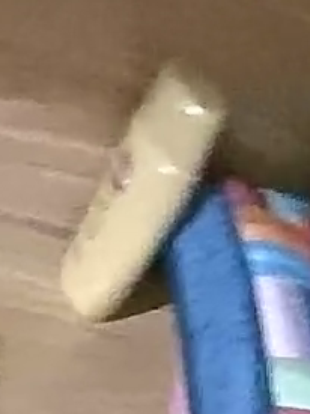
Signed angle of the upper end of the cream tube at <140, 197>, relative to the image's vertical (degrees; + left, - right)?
-27
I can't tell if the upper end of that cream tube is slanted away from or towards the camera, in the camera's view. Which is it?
towards
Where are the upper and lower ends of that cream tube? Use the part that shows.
<198, 75> and <75, 316>
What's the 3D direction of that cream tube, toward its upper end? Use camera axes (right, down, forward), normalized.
[0.42, -0.74, -0.52]
